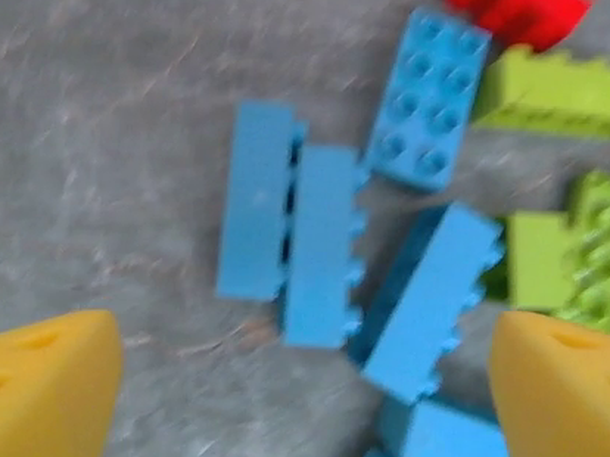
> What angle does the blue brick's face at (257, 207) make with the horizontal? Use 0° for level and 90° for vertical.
3°.
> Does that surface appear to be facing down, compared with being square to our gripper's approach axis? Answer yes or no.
No.
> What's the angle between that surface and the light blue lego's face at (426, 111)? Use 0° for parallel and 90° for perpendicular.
3°.
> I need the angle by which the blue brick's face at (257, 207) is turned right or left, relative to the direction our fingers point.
Right by 6°.
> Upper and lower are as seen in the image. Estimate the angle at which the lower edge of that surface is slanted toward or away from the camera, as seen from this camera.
Toward the camera by 5°.
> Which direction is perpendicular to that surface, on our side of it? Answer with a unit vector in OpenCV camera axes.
(0.07, -0.05, -1.00)
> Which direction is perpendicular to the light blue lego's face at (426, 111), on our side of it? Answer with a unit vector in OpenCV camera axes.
(0.11, -0.04, -0.99)
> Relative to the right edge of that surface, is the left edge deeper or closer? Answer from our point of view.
Closer.
